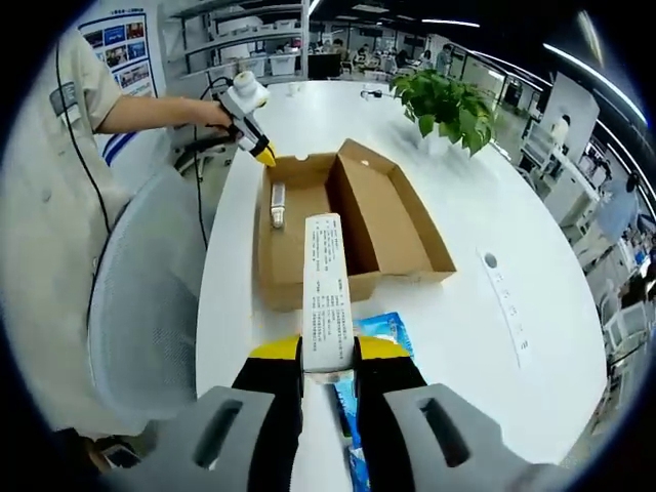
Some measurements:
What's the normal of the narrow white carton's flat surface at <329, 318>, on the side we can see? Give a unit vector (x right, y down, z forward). x=-0.08, y=-0.61, z=-0.79
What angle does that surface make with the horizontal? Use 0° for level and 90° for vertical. 6 degrees.
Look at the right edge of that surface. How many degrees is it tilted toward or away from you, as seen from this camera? 4 degrees toward.
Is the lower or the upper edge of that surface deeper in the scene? Upper.
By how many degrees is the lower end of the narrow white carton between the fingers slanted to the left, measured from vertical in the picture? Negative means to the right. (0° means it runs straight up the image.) -2
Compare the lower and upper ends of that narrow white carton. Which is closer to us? Lower.
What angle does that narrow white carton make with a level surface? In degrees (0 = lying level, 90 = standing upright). 1 degree.
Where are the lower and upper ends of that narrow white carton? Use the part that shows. <329, 371> and <323, 213>
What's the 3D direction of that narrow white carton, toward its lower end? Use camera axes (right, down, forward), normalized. x=0.04, y=0.80, z=-0.60
